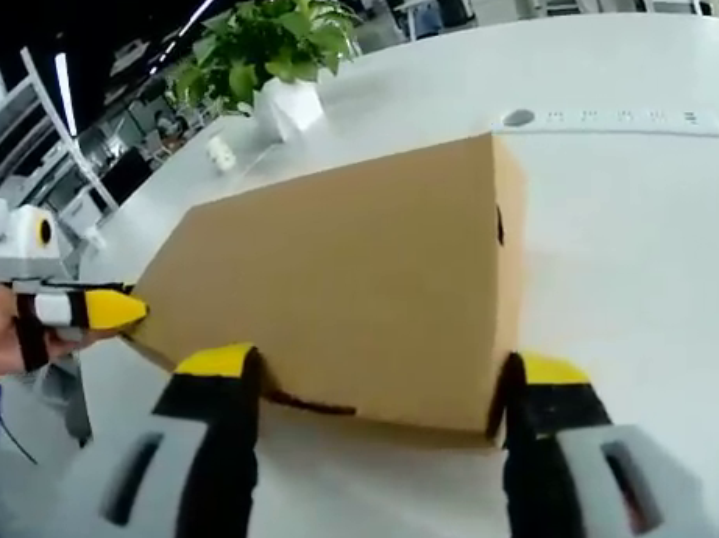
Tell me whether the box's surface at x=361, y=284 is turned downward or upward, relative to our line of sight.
upward
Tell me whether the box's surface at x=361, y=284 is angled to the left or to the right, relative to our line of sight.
to the left
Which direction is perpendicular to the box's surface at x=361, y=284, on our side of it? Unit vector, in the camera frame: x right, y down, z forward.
[-0.44, -0.59, -0.68]
